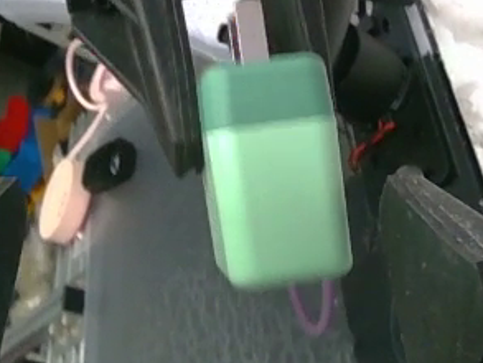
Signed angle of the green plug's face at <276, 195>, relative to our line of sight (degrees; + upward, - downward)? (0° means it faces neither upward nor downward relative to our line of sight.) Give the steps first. Normal (right, down, forward): [0.07, 0.10, -0.99]
Result: -7
